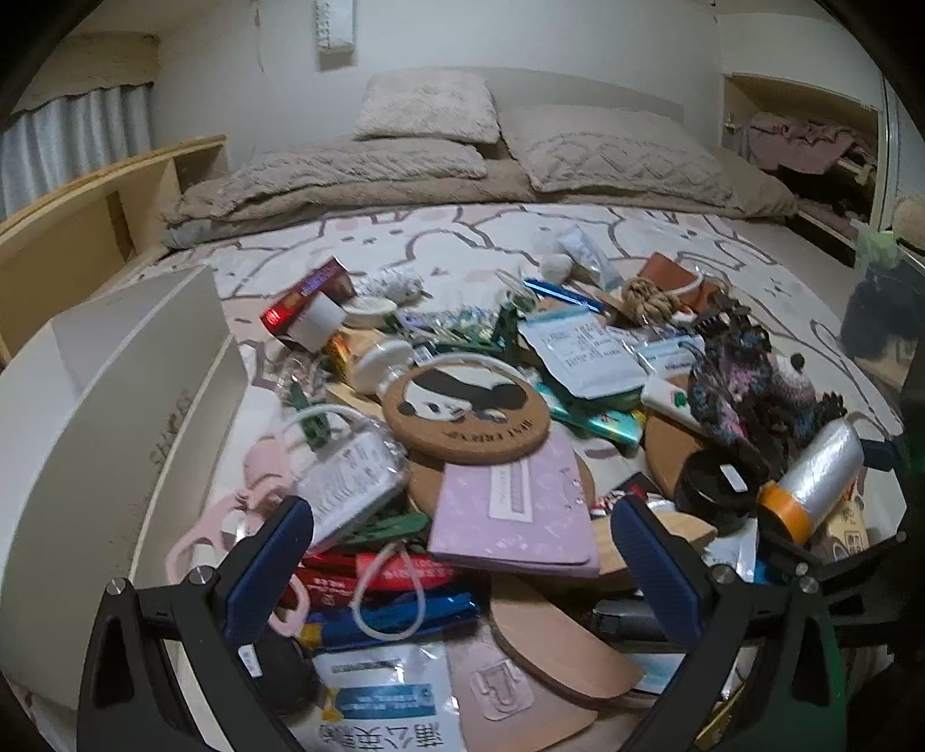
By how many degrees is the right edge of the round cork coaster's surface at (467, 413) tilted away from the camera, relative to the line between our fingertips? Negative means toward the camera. 5
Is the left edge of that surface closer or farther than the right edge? Closer.
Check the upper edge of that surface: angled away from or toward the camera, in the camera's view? Away.
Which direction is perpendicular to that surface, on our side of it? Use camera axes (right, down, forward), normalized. x=0.10, y=-0.86, z=-0.51
